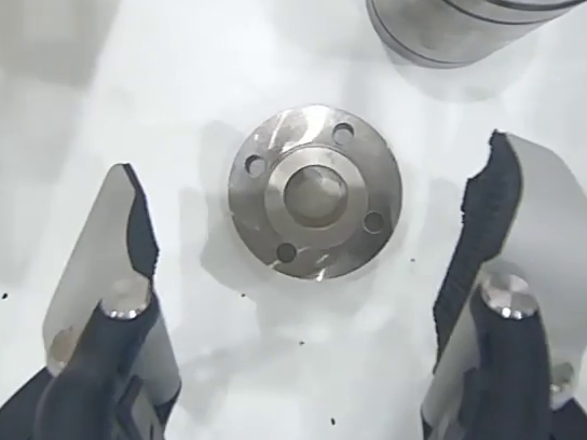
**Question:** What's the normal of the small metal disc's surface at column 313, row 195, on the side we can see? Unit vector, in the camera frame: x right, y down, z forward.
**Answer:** x=-0.05, y=0.07, z=-1.00

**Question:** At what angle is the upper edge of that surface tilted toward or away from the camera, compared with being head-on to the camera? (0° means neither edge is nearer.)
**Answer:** 1 degree toward the camera

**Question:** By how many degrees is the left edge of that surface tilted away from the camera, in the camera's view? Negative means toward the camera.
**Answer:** 1

